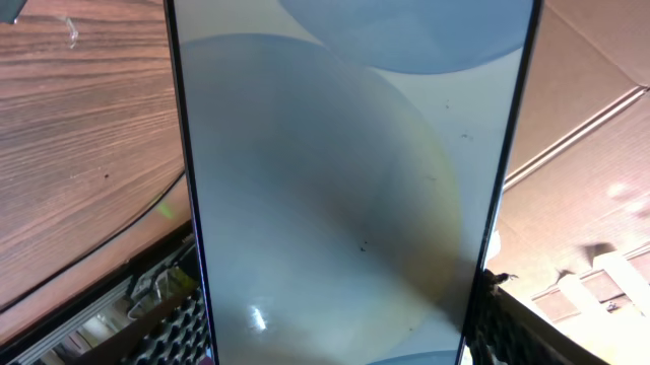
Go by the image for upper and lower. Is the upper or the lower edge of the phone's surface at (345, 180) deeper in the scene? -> Lower.
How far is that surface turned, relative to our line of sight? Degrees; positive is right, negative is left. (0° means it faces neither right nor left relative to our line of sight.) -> 4
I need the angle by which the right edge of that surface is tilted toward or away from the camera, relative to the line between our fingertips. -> 0°.
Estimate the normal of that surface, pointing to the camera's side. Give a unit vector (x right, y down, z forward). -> (0.00, 0.35, -0.94)
